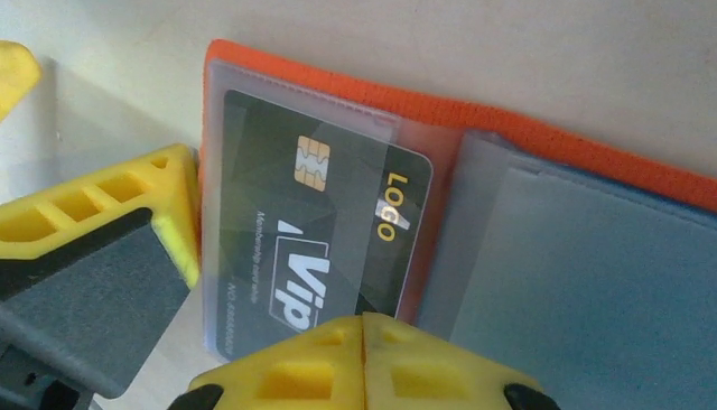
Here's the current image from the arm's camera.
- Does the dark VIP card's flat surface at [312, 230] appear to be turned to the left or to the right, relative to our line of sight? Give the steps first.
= Normal (right, down, forward): x=-0.47, y=0.31, z=-0.82
Result: left
